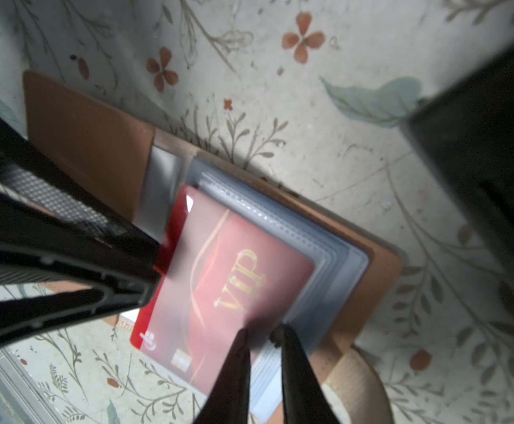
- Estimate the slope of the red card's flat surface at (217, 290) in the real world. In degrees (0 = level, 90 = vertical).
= 6°.
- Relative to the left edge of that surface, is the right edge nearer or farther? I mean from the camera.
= Nearer.
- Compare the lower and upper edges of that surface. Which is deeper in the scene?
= Lower.
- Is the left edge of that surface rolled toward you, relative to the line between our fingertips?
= No.
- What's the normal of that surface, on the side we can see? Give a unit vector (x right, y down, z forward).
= (-0.28, 0.21, -0.94)
